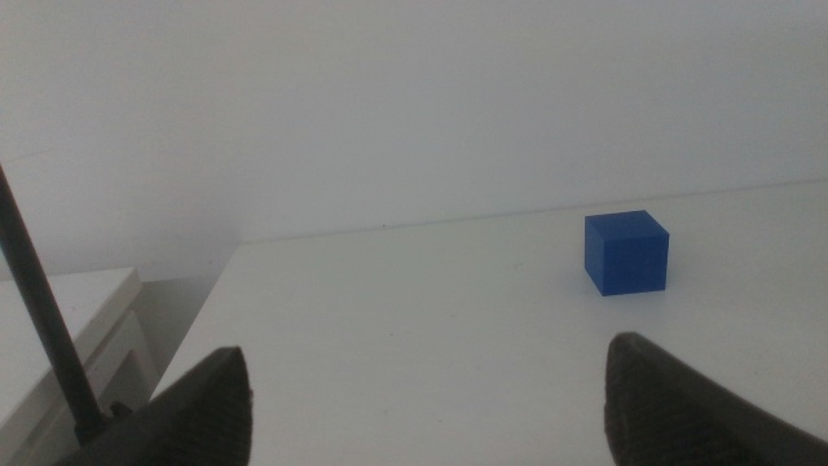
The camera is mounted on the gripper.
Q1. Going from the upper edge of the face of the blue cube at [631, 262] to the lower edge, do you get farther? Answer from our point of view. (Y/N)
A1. Y

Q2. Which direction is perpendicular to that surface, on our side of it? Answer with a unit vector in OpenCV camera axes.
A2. x=0.04, y=0.46, z=-0.89

